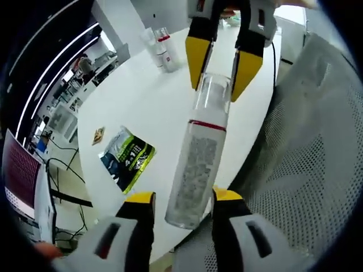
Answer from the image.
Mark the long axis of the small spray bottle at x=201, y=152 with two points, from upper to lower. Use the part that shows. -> x=214, y=74 and x=182, y=227
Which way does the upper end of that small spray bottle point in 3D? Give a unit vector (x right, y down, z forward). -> (0.21, -0.98, 0.07)
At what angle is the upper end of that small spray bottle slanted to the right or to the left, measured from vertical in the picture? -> Right by 12°.
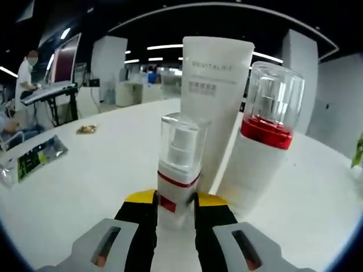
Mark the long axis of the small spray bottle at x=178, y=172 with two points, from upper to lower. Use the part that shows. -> x=186, y=114 and x=168, y=229
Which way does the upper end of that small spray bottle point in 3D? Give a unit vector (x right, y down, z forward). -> (0.14, -0.95, -0.27)
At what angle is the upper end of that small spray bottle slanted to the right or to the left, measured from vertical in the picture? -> Right by 9°.
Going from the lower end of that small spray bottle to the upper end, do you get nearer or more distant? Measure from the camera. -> Nearer.
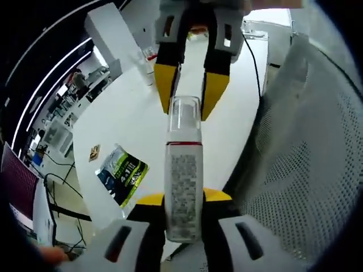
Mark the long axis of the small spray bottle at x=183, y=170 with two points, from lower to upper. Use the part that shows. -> x=181, y=242 and x=185, y=96
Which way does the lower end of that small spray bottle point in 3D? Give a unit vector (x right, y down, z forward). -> (-0.03, 0.95, -0.30)
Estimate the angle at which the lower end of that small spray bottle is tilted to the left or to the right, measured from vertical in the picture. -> Left by 2°.
